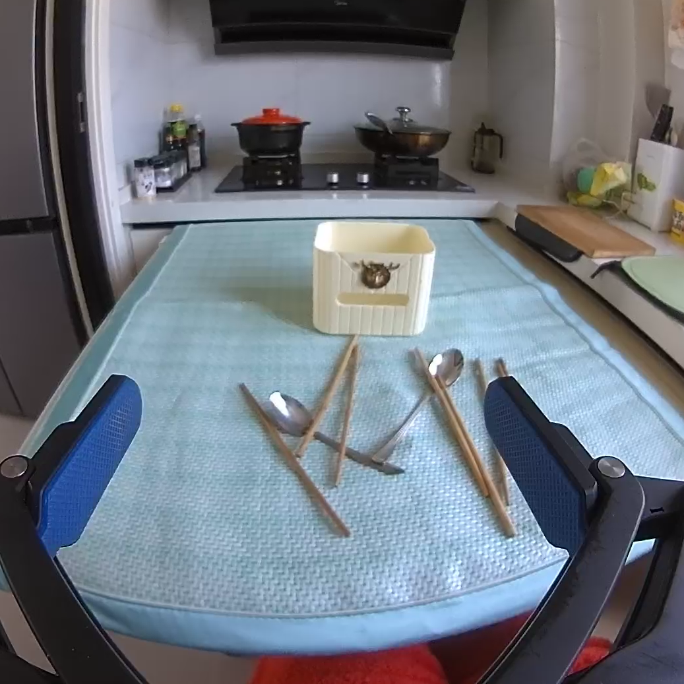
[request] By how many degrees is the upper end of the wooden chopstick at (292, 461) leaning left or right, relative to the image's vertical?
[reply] 35 degrees left.
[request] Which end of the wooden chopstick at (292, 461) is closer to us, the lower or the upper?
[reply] The lower end.
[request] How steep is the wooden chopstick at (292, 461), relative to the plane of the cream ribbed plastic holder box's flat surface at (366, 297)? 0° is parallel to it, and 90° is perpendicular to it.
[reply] 56 degrees.
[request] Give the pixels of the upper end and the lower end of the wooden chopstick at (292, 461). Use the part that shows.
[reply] (240, 383) and (348, 536)
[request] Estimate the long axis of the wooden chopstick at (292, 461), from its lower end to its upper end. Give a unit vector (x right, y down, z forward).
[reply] x=-0.54, y=-0.48, z=0.69
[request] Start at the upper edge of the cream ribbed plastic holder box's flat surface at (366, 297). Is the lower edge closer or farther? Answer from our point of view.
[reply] Farther.
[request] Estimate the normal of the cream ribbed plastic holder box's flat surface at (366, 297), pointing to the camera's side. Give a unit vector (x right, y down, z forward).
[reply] x=-0.02, y=0.57, z=-0.82
